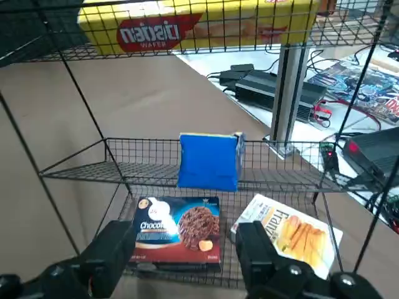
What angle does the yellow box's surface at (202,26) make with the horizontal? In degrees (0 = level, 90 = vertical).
76°

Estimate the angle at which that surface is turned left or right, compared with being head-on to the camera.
6° left

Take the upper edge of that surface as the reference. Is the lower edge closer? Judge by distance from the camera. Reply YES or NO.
NO

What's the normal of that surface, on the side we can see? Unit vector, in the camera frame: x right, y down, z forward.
[-0.10, 0.85, -0.52]

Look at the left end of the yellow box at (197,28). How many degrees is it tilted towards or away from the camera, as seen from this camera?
10° away

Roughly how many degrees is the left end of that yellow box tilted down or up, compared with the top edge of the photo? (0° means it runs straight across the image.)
1° down

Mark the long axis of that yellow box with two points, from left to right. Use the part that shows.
(80,31) and (314,25)

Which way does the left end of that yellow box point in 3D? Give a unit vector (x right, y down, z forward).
[-0.99, -0.04, 0.14]

